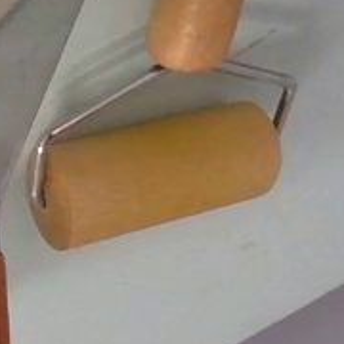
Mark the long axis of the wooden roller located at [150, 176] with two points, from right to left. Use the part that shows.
[278, 137] and [32, 212]
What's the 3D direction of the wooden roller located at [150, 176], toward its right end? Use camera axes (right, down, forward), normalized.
(0.82, -0.24, 0.52)
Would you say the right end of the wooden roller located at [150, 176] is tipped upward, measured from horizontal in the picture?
yes
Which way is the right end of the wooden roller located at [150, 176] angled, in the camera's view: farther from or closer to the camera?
farther from the camera
